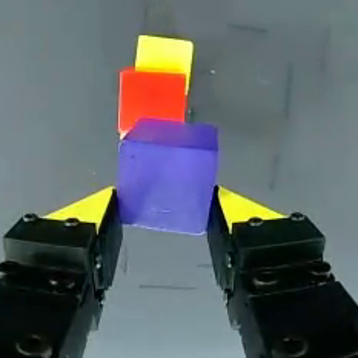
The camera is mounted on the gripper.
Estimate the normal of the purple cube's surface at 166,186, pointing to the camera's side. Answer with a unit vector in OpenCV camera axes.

(-0.08, 0.41, -0.91)

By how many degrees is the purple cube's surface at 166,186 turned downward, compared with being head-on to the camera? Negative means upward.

26

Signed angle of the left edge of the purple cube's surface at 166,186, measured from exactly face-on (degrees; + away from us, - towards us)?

8

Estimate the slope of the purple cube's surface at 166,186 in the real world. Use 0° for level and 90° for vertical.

9°

